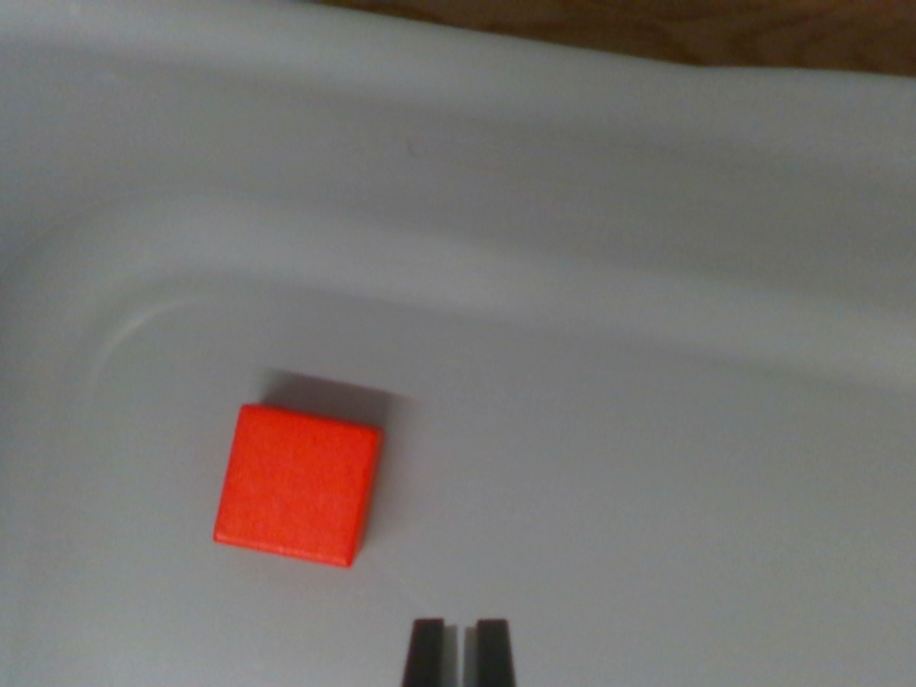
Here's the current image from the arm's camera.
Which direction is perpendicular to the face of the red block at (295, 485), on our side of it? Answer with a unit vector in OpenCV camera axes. [0.02, -0.02, -1.00]
